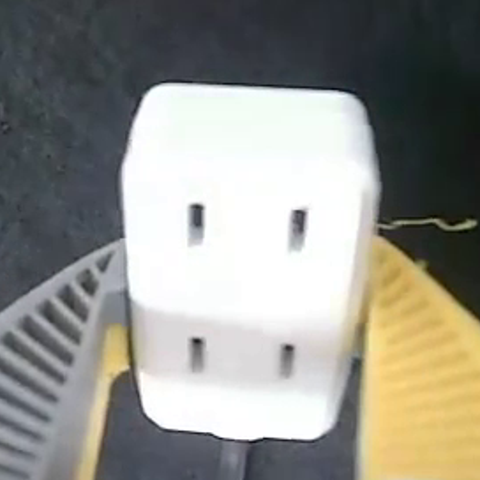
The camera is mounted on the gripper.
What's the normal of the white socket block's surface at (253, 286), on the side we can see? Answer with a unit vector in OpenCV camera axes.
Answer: x=-0.11, y=0.56, z=-0.82
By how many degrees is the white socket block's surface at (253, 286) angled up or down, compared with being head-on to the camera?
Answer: down by 38°
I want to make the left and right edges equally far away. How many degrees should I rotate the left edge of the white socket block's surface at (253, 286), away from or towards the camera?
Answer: turn it towards the camera by 7°
